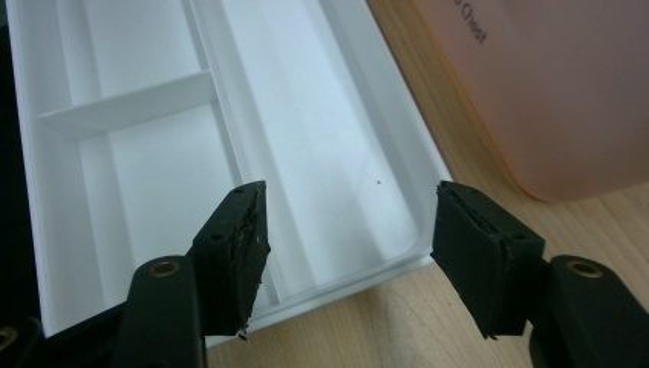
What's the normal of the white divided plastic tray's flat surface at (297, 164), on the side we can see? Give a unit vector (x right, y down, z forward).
(0.01, -0.27, -0.96)
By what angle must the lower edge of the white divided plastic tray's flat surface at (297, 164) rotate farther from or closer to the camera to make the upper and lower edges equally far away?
Turn it farther from the camera by 19 degrees.
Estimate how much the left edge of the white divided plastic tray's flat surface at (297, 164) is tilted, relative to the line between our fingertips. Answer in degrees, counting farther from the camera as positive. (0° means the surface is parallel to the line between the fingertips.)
0
